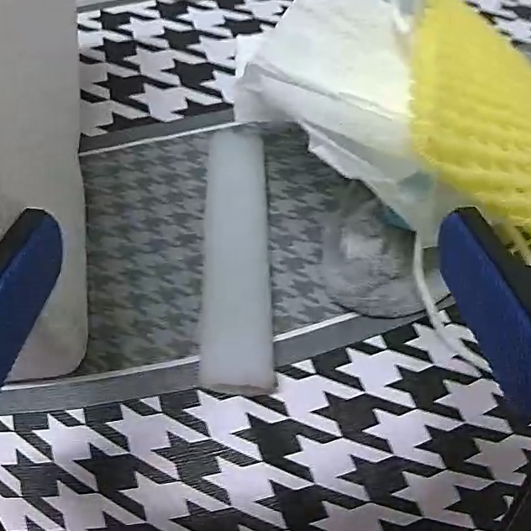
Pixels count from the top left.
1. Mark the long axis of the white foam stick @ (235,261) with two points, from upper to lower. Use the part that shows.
(237,128) and (235,393)
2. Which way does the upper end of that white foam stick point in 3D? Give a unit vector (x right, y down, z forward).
(-0.03, -0.82, 0.57)
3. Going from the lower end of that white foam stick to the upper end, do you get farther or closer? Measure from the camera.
Farther.
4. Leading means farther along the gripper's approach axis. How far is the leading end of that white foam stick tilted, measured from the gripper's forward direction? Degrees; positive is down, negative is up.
-18
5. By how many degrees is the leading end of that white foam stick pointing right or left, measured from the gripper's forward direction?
0 degrees.
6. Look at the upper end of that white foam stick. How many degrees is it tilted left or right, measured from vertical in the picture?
0 degrees.
